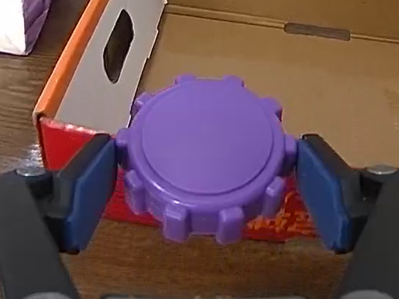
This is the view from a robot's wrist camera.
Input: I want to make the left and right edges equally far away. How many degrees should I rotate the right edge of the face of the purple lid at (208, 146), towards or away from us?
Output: turn it 1 deg towards us
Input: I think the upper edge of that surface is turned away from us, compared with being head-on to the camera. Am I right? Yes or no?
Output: yes
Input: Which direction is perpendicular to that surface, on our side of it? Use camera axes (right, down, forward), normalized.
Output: x=0.00, y=-0.53, z=-0.85
